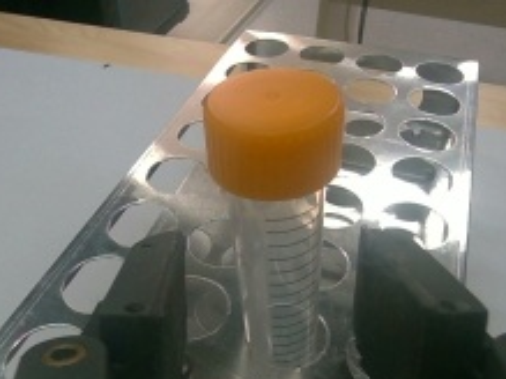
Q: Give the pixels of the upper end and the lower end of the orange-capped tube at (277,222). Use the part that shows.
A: (272,69) and (280,366)
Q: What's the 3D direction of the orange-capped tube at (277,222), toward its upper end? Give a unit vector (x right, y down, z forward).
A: x=-0.06, y=-0.76, z=-0.65
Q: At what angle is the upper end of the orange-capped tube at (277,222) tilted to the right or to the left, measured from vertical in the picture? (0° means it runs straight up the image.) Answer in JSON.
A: {"direction": "left", "degrees": 1}
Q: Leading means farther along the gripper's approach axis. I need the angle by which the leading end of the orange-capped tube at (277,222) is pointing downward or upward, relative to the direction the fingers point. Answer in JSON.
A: {"direction": "down", "degrees": 58}
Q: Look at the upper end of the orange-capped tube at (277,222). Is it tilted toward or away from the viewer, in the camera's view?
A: toward
